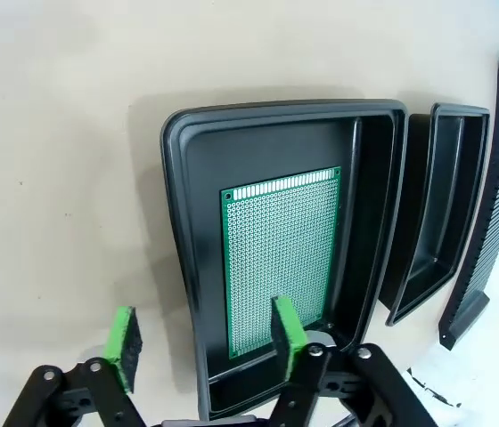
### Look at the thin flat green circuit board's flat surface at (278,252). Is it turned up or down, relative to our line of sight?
down

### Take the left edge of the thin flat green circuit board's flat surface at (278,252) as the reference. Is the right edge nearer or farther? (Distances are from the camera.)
farther

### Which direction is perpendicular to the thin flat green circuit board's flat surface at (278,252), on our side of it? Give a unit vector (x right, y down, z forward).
[0.52, 0.35, -0.78]

